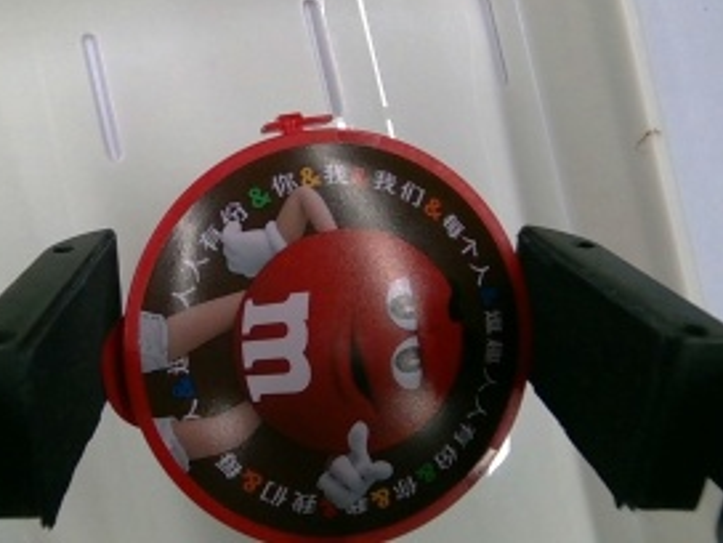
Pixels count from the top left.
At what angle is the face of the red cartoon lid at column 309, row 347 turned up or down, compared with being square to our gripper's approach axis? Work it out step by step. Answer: Normal (right, down, forward): [0.24, 0.08, -0.97]
Fingers: [-0.15, -0.38, 0.91]
Result: up by 18°
